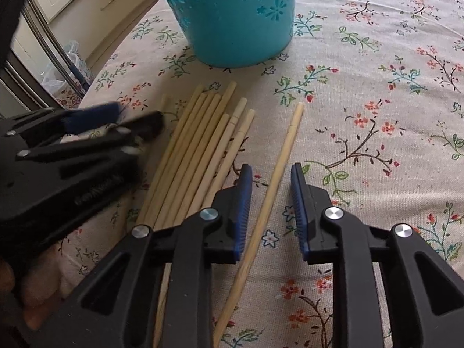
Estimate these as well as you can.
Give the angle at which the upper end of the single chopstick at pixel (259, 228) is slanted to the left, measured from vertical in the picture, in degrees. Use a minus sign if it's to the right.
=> -20
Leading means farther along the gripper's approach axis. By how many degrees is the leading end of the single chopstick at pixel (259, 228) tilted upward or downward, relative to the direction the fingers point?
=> 41 deg up
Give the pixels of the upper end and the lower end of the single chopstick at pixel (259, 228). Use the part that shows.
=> (301, 102) and (213, 347)
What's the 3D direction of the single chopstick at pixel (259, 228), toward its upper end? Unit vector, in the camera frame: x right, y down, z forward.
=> (0.38, -0.89, 0.26)
